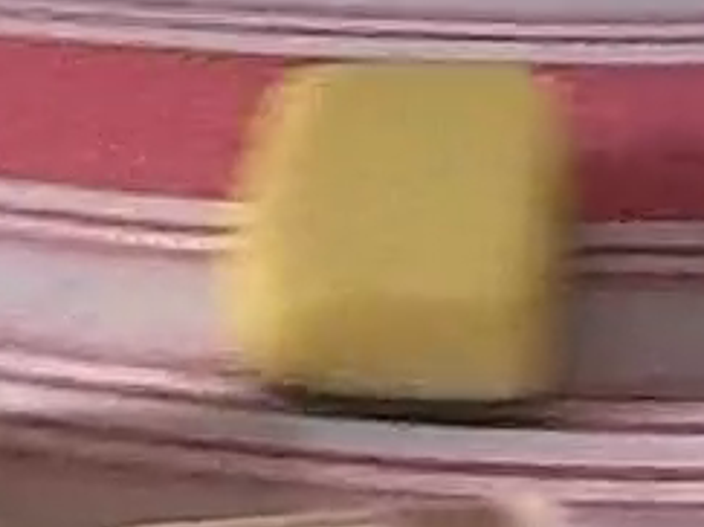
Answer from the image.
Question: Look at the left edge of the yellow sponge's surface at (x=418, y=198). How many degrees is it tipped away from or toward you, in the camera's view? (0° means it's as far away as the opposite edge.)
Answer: 3° away from me.

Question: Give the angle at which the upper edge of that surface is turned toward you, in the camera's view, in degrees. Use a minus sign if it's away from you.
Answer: -48

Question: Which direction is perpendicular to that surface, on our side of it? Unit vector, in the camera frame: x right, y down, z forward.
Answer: [-0.05, -0.72, -0.69]

